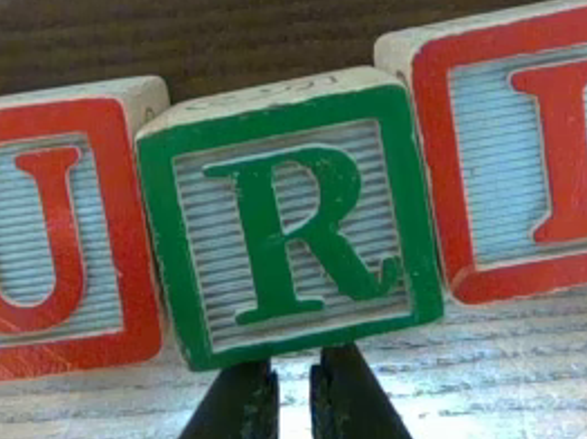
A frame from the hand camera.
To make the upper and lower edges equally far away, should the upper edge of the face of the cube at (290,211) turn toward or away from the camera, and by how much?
Turn it 15° away from the camera

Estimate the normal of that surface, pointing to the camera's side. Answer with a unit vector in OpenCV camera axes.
[0.03, 0.26, -0.96]

